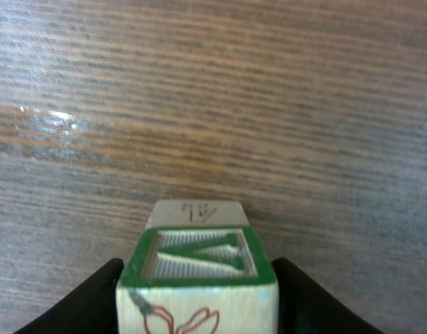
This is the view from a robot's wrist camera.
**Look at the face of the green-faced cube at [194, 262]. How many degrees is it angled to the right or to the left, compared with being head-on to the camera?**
1° left

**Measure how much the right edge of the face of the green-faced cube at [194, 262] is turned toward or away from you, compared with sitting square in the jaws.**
1° toward

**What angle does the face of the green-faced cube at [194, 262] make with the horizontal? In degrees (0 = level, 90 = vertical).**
83°

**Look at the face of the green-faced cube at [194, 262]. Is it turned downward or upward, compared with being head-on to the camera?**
Up

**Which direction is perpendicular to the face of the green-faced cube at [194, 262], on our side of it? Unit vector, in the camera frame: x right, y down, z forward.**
(0.01, -0.96, -0.29)

